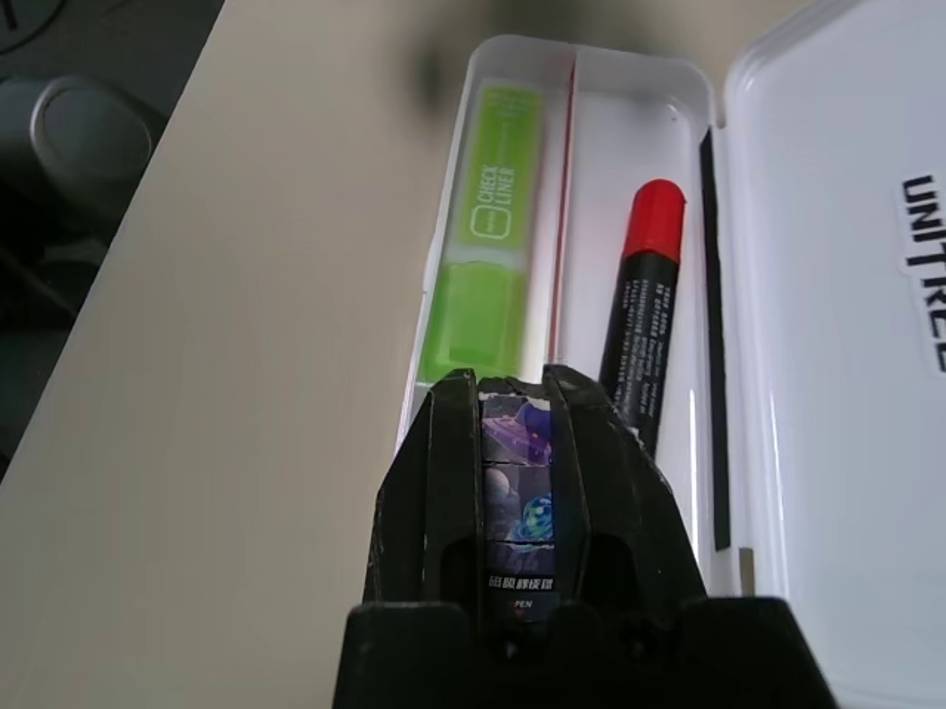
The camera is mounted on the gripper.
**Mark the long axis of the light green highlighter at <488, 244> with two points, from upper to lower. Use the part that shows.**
<517, 87> and <462, 388>

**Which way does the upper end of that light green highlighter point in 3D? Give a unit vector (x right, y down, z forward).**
(0.16, -0.91, 0.38)

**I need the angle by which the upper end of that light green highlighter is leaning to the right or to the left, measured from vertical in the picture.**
Right by 10 degrees.

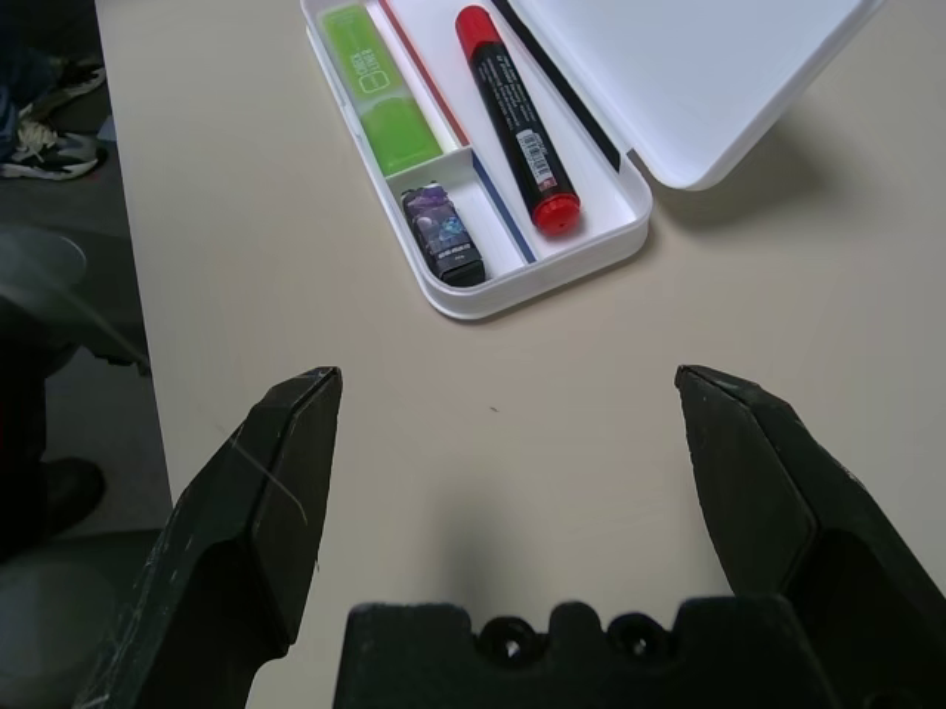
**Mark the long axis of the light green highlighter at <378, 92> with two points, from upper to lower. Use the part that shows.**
<334, 8> and <418, 167>

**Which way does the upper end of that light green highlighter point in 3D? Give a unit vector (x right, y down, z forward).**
(-0.39, -0.81, 0.43)

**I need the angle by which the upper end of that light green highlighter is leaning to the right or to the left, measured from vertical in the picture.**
Left by 28 degrees.

